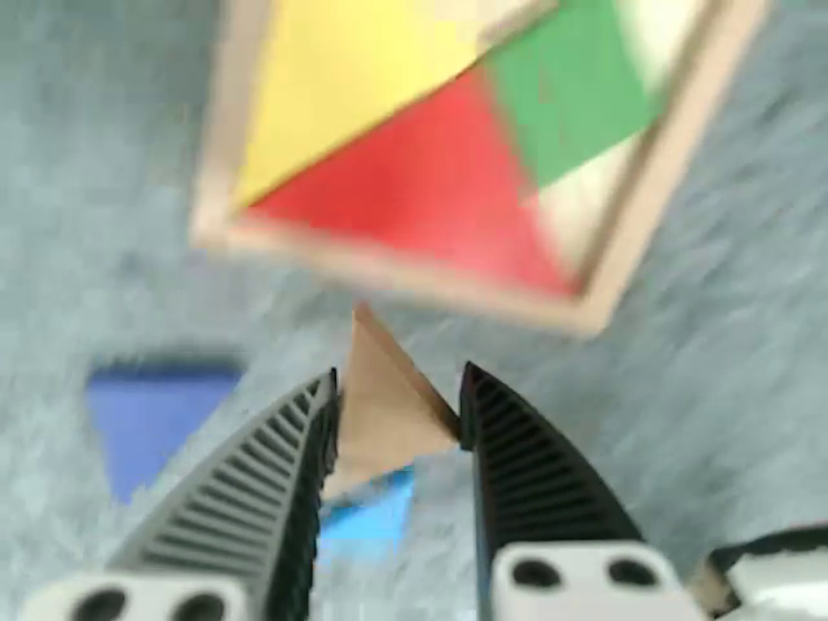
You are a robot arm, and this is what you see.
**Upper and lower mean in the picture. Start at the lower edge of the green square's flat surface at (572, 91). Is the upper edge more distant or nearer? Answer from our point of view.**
nearer

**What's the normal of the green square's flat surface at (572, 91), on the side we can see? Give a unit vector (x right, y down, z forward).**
x=0.06, y=0.46, z=-0.89

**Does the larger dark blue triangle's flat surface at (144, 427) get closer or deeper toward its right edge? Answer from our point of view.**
closer

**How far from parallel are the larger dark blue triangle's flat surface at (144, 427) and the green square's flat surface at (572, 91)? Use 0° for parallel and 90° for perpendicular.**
8°

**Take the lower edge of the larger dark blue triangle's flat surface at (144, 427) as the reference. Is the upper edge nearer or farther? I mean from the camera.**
nearer

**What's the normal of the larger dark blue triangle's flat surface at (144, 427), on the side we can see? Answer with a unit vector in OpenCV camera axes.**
x=-0.07, y=0.47, z=-0.88

